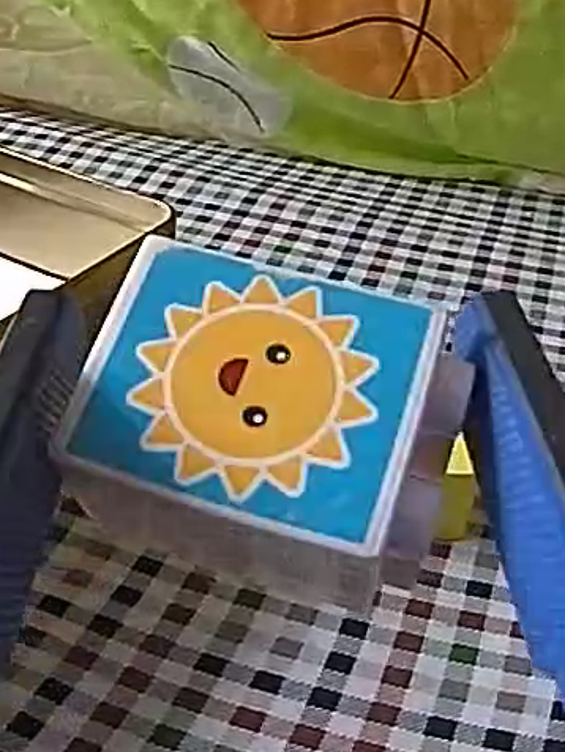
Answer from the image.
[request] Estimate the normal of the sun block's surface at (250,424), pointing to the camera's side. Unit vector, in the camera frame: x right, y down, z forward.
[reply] [-0.03, -0.41, -0.91]
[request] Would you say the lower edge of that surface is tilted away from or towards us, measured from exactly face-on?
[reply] Towards.
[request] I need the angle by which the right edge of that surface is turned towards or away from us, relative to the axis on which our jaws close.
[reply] 3 deg towards.
